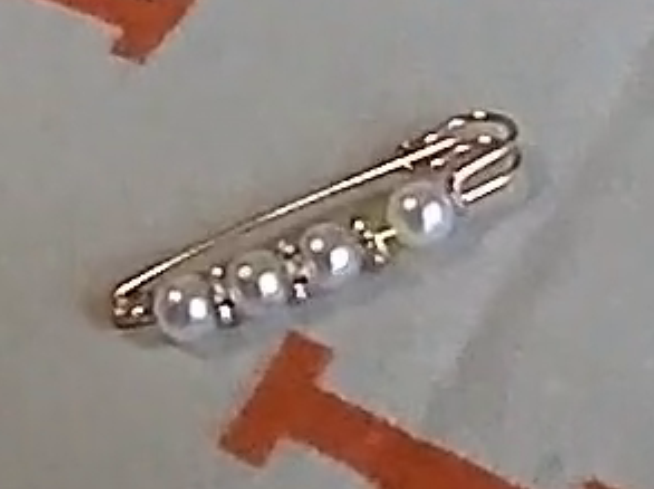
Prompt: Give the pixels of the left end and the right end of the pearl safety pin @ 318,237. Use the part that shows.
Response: 112,332 and 525,145

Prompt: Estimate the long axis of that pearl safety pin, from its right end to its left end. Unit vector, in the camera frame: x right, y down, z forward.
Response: [-0.90, 0.41, -0.17]

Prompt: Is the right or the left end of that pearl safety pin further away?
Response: Right

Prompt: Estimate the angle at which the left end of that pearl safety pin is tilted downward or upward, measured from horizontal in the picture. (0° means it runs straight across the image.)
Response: Down by 24°

